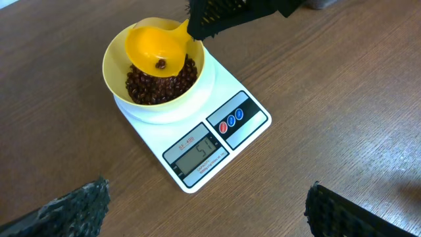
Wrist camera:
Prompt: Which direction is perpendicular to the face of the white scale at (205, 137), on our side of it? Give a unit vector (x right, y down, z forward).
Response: (0.06, -0.28, -0.96)

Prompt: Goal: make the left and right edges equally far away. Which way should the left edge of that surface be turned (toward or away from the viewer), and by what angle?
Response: Turn it away from the viewer by 2°

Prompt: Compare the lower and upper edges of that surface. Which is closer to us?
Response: Lower

